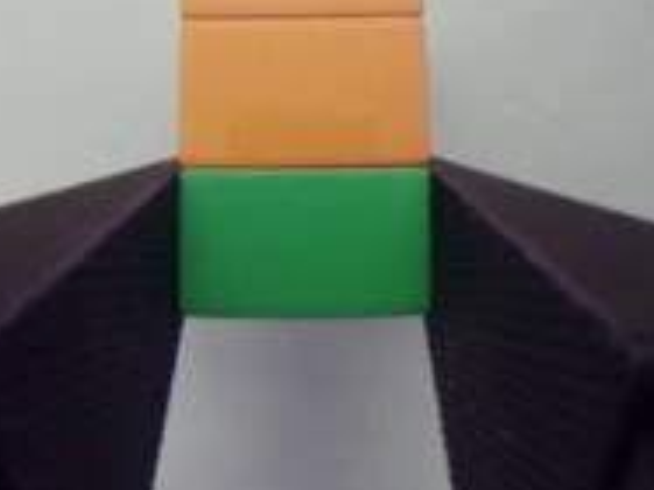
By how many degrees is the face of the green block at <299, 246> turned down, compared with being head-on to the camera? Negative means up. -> 4
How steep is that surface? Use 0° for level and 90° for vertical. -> 7°
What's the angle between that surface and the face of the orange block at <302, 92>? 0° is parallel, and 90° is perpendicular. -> 1°
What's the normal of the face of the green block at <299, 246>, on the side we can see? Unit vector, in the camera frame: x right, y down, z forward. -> x=0.01, y=0.07, z=-1.00
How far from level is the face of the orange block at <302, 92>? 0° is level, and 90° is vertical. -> 7°
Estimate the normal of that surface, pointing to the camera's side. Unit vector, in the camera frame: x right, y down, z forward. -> x=0.02, y=0.05, z=-1.00
